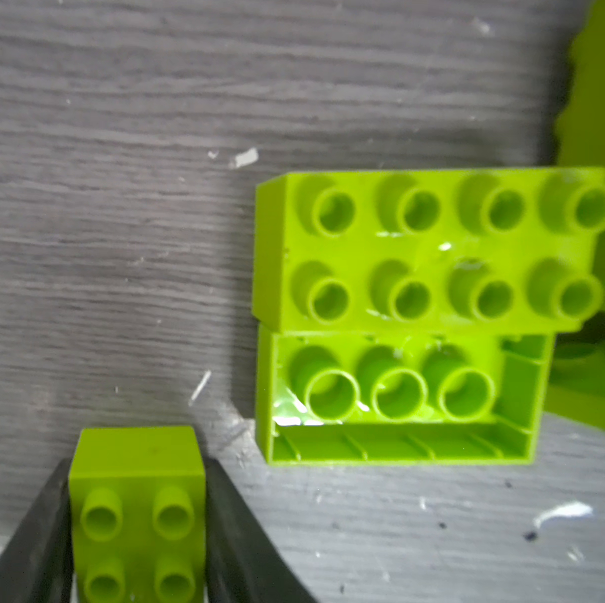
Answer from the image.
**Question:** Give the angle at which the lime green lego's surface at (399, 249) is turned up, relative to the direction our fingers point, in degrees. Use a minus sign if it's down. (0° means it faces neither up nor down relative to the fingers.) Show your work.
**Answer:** Normal (right, down, forward): [0.43, 0.19, -0.89]
Fingers: [-0.40, -0.48, 0.78]
Result: 18

